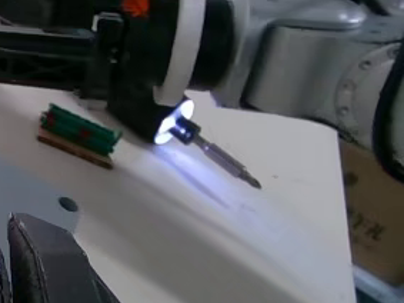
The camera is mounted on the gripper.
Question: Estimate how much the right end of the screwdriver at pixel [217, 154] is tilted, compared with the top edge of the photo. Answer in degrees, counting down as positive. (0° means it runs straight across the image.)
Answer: 37

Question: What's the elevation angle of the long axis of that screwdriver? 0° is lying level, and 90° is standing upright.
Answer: 11°

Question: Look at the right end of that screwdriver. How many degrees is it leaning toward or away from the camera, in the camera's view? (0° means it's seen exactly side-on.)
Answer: 30° away

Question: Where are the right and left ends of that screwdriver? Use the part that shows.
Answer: [260, 187] and [175, 123]

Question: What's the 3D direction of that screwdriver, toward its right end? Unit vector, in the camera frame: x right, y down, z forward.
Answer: [0.68, 0.55, 0.48]

